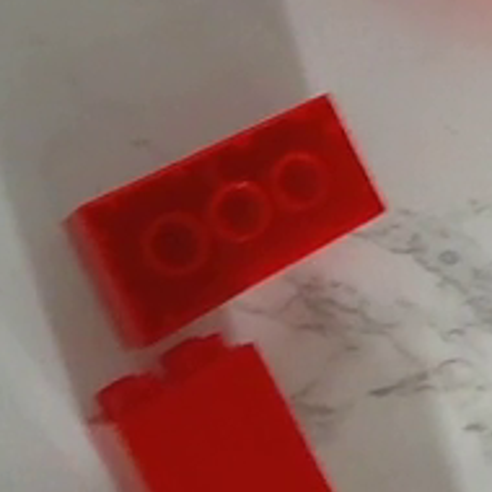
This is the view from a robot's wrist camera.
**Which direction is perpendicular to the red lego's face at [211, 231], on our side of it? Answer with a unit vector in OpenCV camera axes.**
x=0.34, y=-0.12, z=-0.93

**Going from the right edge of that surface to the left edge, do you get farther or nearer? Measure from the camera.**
Nearer.

